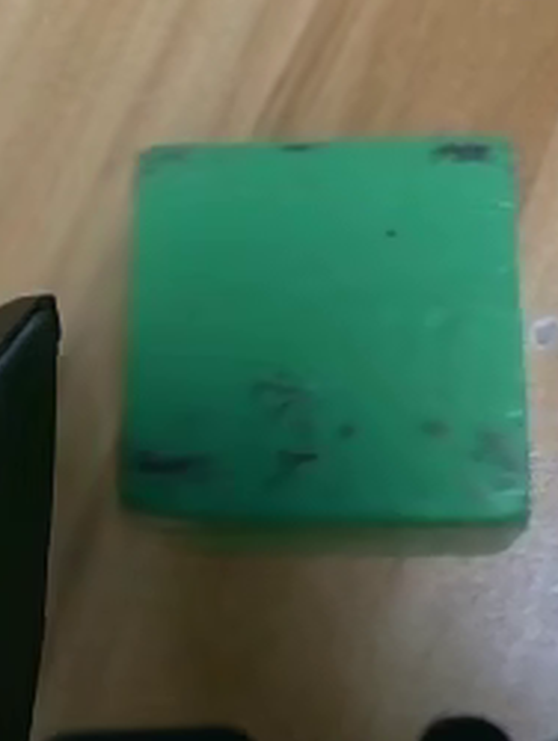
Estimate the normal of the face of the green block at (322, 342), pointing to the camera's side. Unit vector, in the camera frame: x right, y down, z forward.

[-0.04, -0.20, -0.98]

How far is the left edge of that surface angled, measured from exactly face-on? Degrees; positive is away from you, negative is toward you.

0

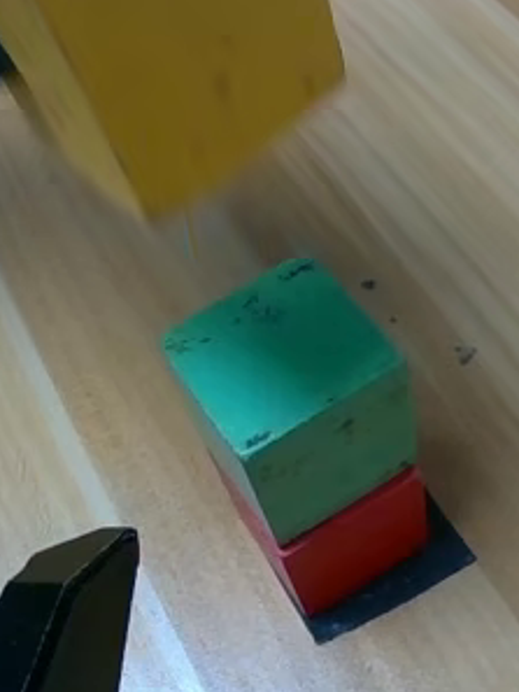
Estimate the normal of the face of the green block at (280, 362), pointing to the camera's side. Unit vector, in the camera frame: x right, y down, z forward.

[-0.21, -0.63, -0.75]

